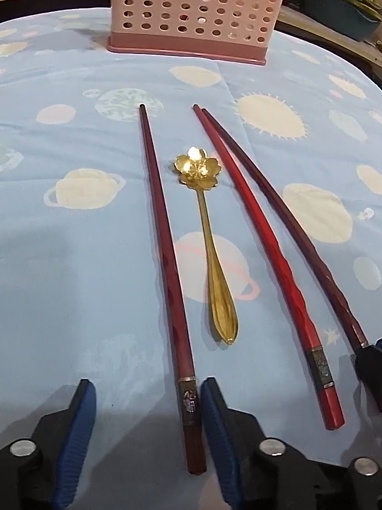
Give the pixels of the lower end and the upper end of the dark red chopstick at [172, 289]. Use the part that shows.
[197, 474] and [141, 104]

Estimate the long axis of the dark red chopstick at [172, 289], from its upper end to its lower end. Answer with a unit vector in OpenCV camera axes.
x=0.16, y=0.83, z=-0.53

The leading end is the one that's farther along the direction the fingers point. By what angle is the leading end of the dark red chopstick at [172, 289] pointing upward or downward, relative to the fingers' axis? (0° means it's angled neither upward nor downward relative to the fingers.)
Upward by 50°

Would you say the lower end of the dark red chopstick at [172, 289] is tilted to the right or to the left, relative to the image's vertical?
To the right

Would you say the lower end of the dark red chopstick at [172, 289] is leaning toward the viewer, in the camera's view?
Yes

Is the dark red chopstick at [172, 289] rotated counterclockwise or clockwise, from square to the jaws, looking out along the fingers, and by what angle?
Counterclockwise by 7°

